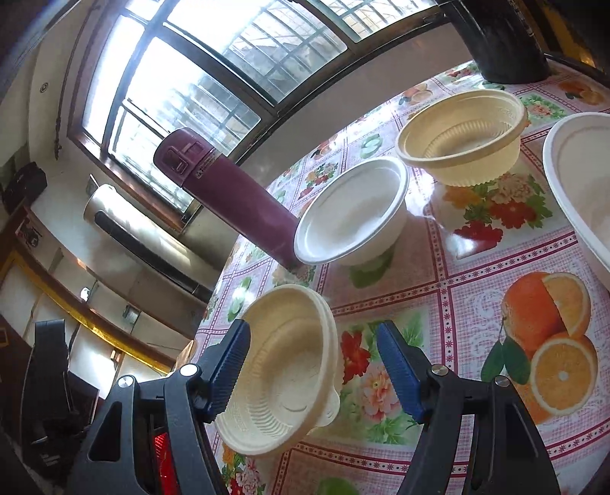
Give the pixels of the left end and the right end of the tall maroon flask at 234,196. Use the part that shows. 165,137 and 303,257
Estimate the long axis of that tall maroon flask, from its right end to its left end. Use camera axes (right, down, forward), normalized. (-0.66, -0.59, -0.47)
